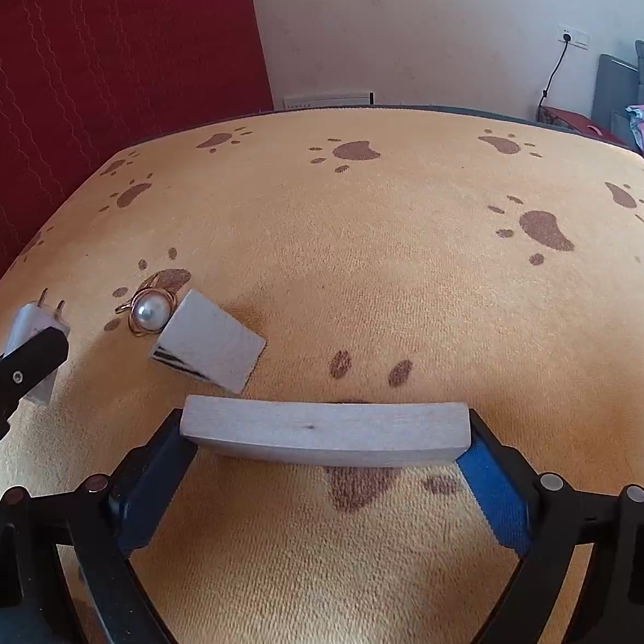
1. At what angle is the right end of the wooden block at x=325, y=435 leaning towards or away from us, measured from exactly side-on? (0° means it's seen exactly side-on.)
4 deg towards us
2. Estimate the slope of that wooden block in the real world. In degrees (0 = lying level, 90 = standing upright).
4 deg
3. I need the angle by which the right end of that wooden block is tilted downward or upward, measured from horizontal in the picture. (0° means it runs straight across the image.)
3 deg downward
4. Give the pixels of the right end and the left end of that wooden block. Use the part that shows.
x=470, y=434 and x=181, y=421
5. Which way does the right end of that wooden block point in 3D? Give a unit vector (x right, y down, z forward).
[1.00, 0.02, -0.09]
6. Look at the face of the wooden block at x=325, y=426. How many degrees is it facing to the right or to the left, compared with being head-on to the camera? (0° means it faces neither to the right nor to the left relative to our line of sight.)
4 deg to the left
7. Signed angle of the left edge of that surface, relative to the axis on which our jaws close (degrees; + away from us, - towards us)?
4
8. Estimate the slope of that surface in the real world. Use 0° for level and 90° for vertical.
5 deg
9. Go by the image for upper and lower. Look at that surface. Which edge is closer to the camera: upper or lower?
the lower edge
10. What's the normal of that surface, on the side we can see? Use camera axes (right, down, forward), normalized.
[-0.07, -0.54, -0.84]
